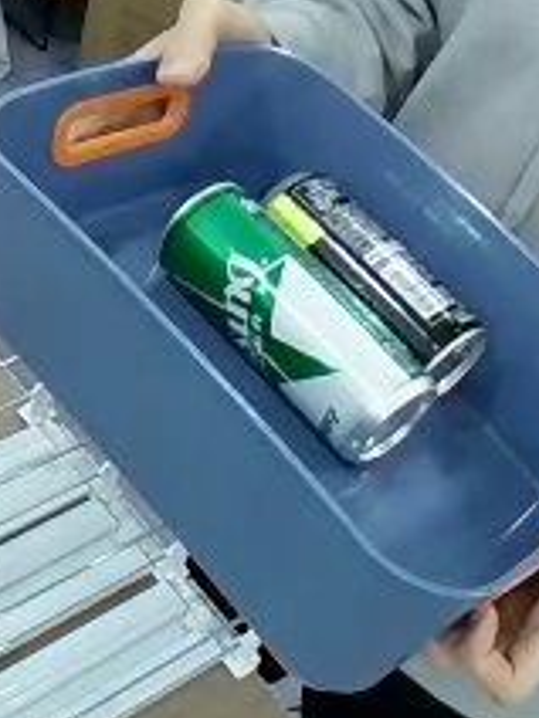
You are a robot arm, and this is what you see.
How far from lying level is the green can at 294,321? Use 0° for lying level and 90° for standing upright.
4°

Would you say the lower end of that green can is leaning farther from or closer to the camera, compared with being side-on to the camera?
Closer

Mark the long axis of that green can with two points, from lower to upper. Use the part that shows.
405,438 and 180,209

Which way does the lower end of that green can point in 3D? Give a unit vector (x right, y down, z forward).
(0.66, 0.70, -0.27)

